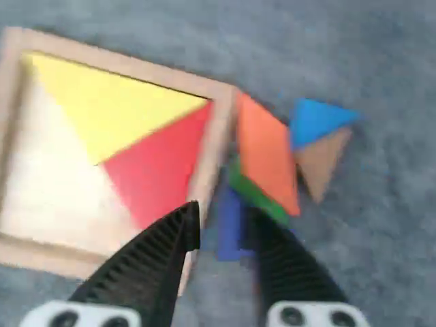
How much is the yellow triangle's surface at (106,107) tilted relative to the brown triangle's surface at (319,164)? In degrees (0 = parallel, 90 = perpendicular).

1°

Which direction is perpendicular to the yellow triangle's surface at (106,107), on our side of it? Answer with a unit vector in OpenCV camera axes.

x=0.03, y=0.09, z=-1.00

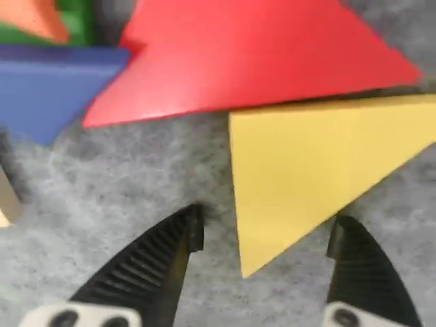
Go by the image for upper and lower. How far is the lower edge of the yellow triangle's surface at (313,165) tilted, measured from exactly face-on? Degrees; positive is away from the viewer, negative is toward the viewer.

31

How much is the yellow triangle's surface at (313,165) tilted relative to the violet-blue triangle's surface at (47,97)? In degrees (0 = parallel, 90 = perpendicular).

23°

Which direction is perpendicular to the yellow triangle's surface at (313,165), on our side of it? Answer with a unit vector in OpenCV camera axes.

x=-0.07, y=0.51, z=-0.86

